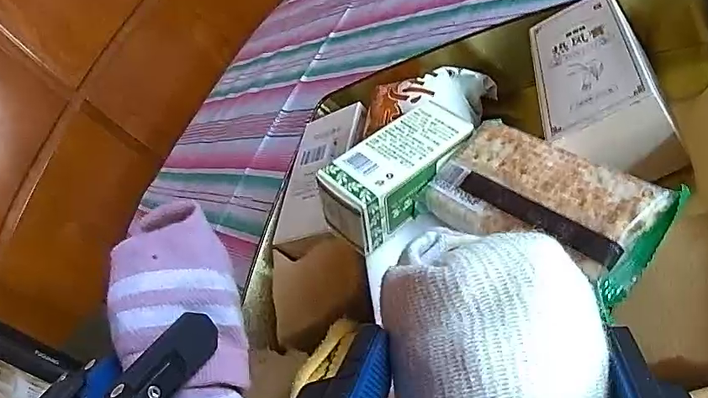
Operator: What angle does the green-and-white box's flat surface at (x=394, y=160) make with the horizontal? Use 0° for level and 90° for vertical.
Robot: 32 degrees
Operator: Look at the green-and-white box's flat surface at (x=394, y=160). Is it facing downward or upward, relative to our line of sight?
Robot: up
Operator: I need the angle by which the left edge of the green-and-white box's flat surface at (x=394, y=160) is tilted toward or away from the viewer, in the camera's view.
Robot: 7 degrees away
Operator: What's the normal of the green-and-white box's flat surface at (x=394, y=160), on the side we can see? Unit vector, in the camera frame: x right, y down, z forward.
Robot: x=-0.15, y=-0.64, z=-0.75
